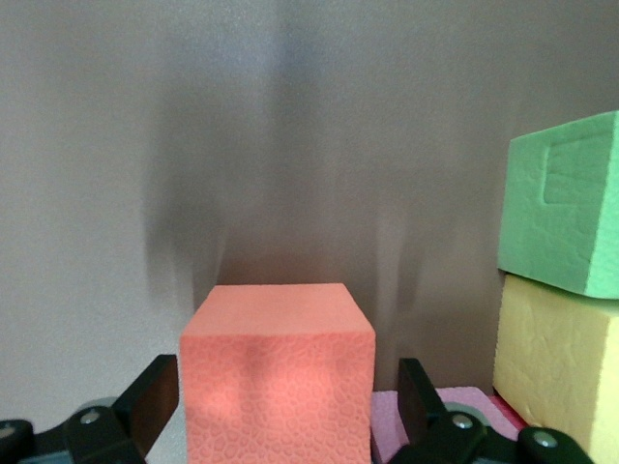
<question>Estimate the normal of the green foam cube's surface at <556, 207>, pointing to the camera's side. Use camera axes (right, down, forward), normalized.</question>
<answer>x=-1.00, y=-0.05, z=-0.02</answer>
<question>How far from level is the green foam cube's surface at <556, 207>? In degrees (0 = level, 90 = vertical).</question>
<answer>88°</answer>
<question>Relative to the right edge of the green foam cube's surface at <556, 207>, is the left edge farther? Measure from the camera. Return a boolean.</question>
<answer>true</answer>
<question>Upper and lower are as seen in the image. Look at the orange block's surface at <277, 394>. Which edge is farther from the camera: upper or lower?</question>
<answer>the lower edge</answer>
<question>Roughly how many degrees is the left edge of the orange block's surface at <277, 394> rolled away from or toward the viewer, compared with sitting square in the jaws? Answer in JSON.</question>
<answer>{"direction": "toward", "degrees": 3}</answer>
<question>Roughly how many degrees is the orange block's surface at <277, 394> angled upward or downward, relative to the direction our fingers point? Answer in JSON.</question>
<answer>{"direction": "down", "degrees": 3}</answer>
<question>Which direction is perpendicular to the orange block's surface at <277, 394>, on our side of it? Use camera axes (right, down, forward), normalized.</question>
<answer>x=0.04, y=0.13, z=-0.99</answer>
